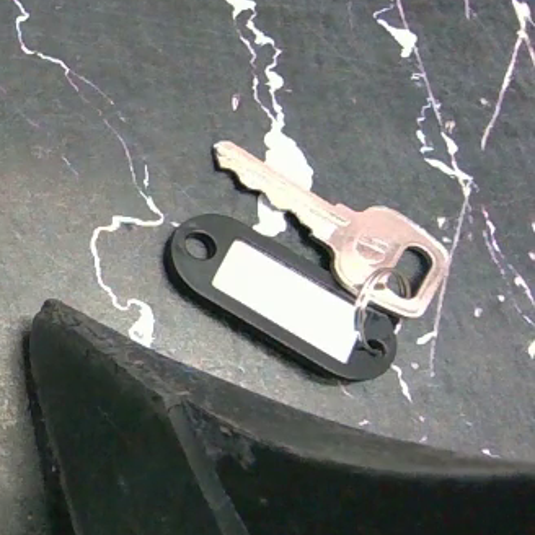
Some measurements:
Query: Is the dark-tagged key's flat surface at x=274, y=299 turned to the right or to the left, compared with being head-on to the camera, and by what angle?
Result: 31 degrees right.
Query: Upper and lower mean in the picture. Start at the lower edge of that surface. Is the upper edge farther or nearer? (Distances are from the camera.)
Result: Farther.
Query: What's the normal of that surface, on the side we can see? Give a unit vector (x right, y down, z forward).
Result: x=0.47, y=-0.38, z=-0.80
